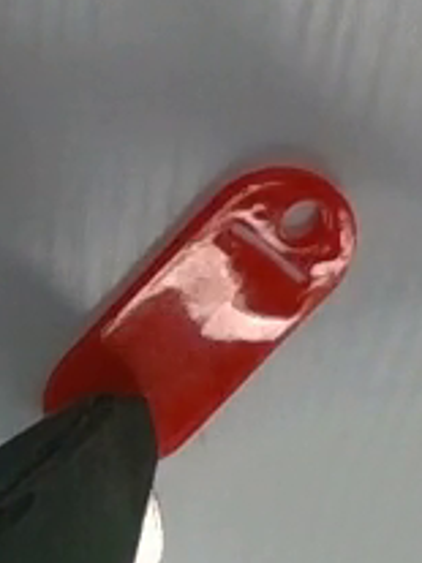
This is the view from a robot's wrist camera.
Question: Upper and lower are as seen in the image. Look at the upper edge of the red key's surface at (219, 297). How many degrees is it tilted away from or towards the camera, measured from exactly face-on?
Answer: 30° towards

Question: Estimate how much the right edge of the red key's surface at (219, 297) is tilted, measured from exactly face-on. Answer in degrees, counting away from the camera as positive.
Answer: 21

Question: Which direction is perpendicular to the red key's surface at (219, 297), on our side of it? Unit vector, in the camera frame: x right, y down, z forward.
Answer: [0.30, 0.46, -0.83]

